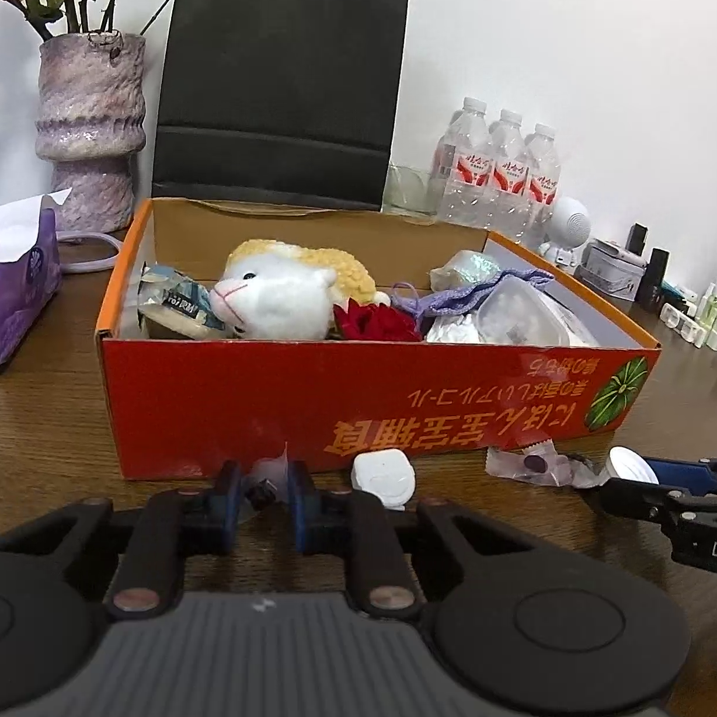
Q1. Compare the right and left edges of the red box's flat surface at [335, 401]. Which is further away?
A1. Right

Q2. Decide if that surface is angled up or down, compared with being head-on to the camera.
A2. Down

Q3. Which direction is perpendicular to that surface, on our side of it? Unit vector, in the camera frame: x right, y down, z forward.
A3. x=0.32, y=0.59, z=-0.74

